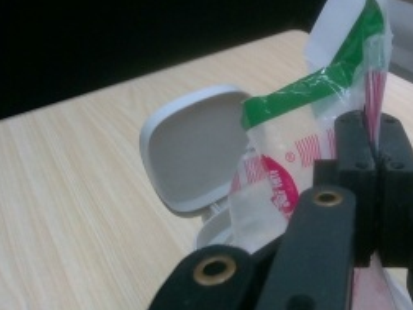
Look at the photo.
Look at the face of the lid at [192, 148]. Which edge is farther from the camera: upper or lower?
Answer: Lower
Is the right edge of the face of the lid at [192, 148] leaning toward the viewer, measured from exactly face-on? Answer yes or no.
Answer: No
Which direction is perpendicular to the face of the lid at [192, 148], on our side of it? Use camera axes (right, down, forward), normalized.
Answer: [0.48, 0.53, -0.70]
